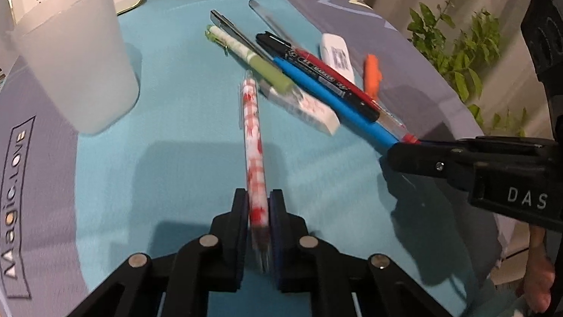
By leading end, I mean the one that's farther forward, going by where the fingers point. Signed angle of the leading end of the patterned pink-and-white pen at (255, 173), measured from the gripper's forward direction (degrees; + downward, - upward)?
-42
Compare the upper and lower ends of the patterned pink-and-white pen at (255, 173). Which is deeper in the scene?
upper
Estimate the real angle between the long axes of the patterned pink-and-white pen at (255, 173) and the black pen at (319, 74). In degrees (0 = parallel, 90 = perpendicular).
38°
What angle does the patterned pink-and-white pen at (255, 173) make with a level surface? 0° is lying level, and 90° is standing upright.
1°
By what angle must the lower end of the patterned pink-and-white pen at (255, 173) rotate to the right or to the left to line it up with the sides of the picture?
turn it 4° left
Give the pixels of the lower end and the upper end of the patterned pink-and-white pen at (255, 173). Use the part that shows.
(263, 271) and (248, 73)
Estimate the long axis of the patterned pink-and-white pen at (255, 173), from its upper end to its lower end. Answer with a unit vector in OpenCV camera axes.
[0.12, 0.88, -0.46]
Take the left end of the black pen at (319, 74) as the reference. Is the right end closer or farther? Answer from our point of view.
closer
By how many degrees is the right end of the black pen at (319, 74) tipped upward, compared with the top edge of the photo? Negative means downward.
-35
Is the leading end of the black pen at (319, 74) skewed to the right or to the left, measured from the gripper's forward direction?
left
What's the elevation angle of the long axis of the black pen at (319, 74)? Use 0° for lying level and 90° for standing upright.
2°
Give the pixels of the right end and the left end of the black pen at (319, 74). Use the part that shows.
(377, 120) and (257, 34)
